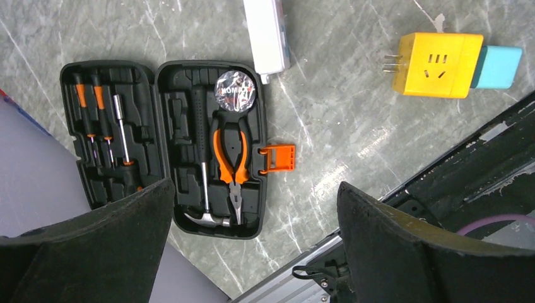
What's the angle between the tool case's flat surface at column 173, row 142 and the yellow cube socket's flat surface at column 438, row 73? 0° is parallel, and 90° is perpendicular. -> 1°
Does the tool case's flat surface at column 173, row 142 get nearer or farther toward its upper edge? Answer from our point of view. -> Nearer
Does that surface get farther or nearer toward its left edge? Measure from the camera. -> Farther
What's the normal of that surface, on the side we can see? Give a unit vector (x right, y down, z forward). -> x=-0.20, y=0.33, z=-0.92
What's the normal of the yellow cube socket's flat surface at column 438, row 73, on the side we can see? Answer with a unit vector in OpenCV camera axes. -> x=-0.22, y=0.32, z=-0.92
